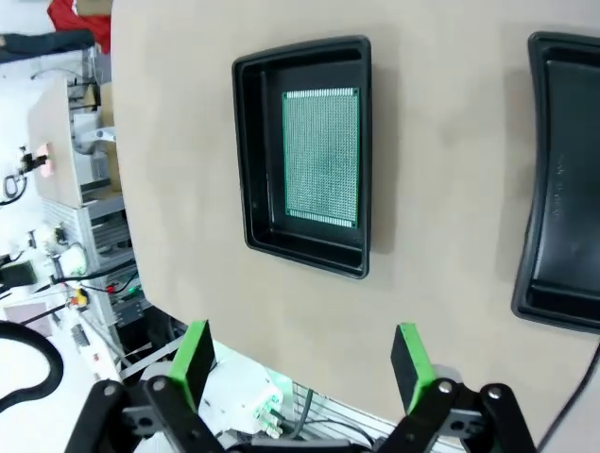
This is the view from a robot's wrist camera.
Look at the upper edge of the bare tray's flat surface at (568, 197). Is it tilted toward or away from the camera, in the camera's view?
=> toward the camera
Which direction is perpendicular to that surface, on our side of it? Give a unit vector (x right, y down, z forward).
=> (-0.60, 0.26, -0.76)
